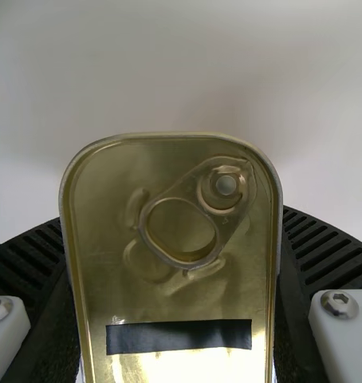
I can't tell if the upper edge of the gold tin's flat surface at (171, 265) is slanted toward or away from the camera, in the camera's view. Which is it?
toward

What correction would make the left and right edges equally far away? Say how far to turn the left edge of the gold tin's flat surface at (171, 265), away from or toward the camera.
turn it 4 degrees toward the camera

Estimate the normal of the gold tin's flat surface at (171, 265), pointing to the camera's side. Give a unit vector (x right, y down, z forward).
(-0.05, 0.15, -0.99)

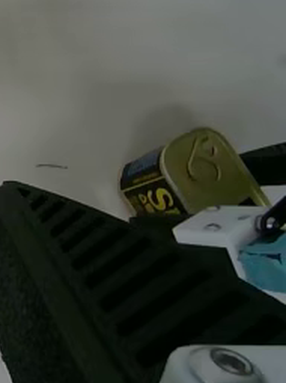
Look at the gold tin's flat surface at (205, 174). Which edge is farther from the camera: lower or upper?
upper

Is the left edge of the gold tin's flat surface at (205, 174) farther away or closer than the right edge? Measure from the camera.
closer

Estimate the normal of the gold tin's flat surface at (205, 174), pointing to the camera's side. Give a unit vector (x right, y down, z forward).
(0.42, -0.26, -0.87)

